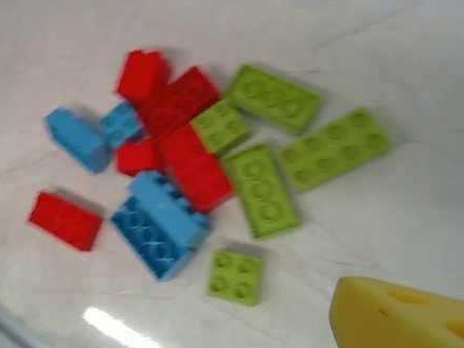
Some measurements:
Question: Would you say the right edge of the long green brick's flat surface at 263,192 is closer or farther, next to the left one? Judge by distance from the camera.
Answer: Closer.

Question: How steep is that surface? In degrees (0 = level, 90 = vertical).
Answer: 2°.

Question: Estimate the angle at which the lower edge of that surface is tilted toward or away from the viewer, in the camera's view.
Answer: Toward by 7°.

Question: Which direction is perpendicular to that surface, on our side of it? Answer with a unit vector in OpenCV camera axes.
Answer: [-0.25, -0.16, -0.96]

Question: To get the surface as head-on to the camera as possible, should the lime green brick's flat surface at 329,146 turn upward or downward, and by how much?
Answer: Turn it down by 16°.

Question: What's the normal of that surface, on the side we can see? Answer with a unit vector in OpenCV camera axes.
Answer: [-0.25, -0.22, -0.94]

